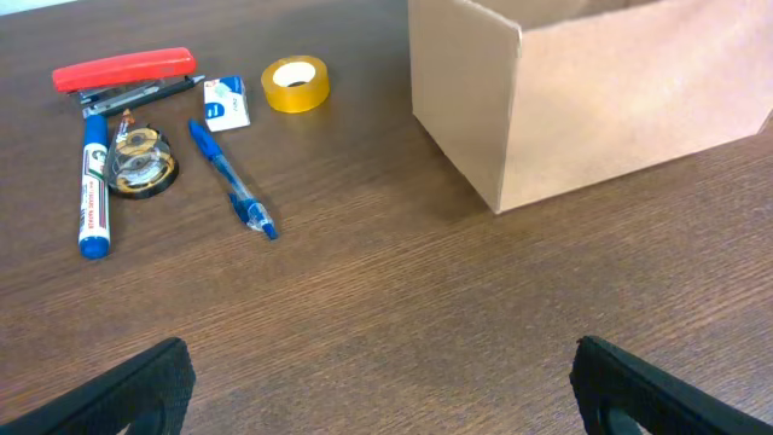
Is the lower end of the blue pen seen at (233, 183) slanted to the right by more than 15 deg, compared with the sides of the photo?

yes

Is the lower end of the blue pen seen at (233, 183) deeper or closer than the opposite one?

closer

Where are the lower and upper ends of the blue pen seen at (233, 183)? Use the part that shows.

(271, 241) and (191, 119)

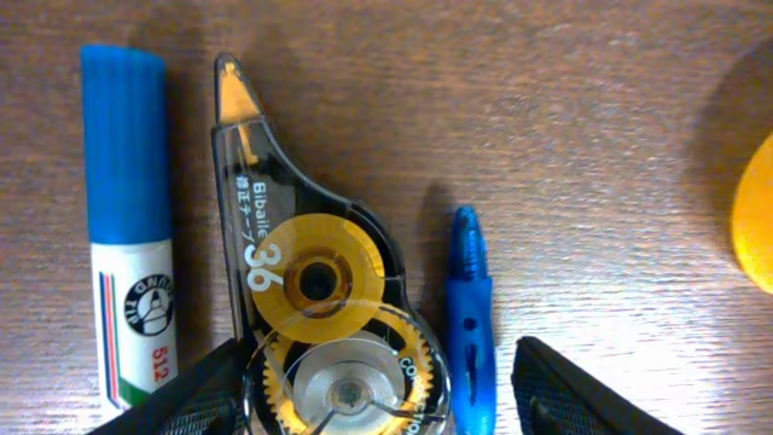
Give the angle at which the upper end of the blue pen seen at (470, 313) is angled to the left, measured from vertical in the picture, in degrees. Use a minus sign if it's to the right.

2

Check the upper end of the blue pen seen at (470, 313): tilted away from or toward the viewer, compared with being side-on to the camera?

toward

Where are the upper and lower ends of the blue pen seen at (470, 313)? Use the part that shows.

(465, 205) and (475, 434)

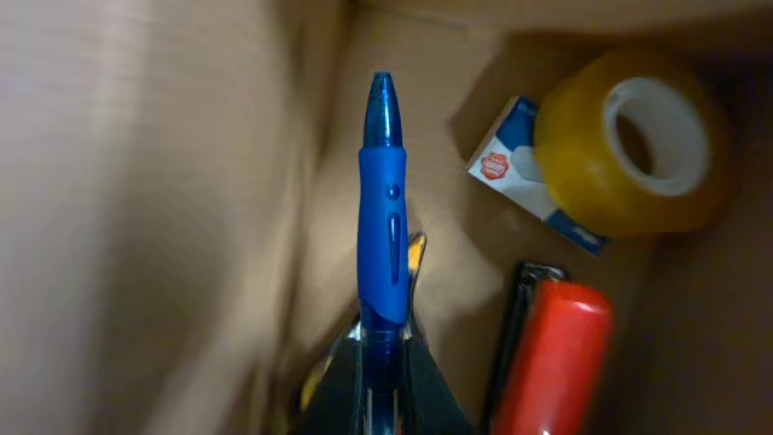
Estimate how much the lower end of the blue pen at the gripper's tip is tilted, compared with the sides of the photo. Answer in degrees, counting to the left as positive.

0

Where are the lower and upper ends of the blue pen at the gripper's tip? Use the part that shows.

(382, 434) and (383, 73)

